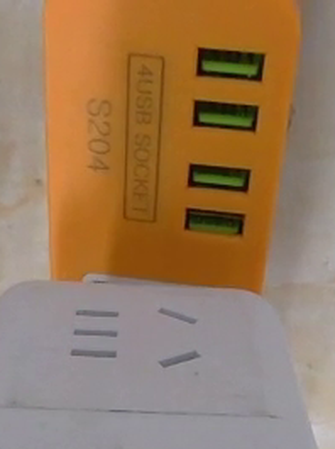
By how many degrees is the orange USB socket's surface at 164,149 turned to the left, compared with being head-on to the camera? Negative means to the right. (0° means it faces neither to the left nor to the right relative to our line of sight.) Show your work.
Normal (right, down, forward): x=-0.09, y=0.38, z=-0.92
Result: 6

